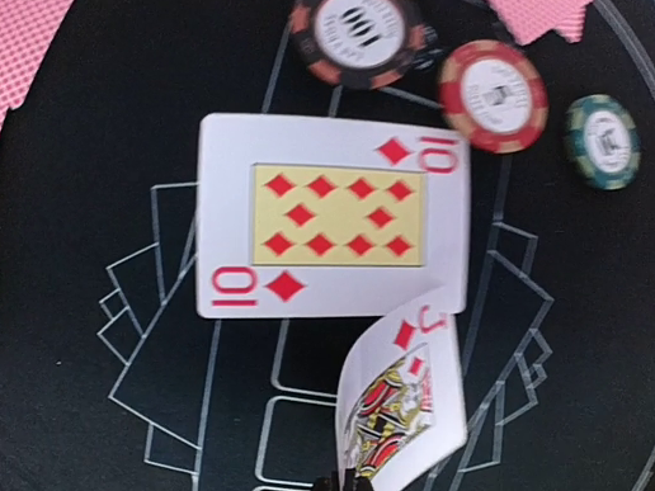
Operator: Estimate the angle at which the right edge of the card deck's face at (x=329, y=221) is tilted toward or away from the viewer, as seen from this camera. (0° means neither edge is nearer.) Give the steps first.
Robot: Normal (right, down, forward): (0.19, 0.03, -0.98)
Result: 11° away.
